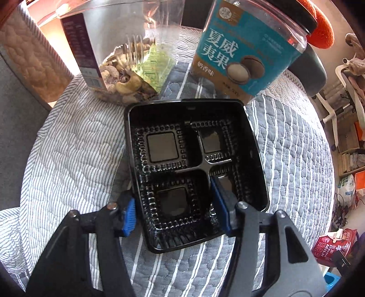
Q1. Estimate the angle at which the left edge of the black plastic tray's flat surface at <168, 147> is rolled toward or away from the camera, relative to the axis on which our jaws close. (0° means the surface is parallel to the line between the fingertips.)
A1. 9 degrees toward the camera.

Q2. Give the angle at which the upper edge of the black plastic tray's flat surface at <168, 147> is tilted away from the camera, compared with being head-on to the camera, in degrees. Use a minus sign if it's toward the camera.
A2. 11

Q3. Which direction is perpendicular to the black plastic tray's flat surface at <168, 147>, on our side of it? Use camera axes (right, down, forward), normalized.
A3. [0.21, -0.18, -0.96]

